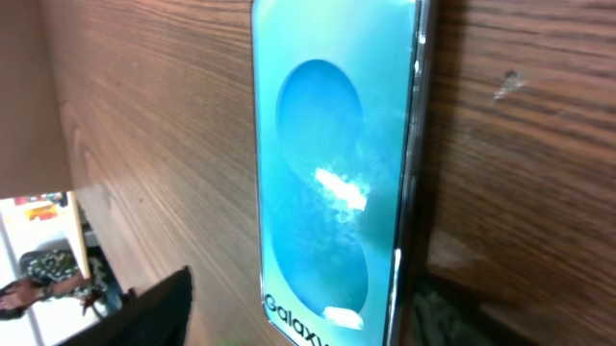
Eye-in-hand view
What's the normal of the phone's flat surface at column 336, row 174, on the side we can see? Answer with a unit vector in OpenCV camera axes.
[-0.70, 0.20, -0.68]
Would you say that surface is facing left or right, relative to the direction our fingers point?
Left.
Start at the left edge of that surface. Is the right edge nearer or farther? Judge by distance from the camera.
Nearer.
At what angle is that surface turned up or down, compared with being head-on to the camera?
Down by 15°.
